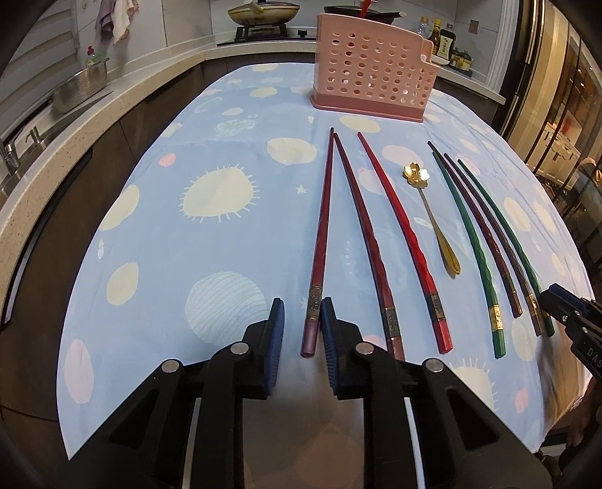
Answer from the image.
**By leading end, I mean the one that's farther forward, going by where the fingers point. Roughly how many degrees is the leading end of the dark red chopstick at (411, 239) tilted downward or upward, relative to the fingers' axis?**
39 degrees up.

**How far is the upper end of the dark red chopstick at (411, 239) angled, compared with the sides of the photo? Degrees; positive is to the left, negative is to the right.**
22

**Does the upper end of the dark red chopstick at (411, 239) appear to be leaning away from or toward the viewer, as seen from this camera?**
Away.

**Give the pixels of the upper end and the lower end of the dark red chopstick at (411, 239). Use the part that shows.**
(357, 132) and (446, 353)

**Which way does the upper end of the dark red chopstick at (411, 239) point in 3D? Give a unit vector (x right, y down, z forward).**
x=-0.08, y=-0.81, z=0.57

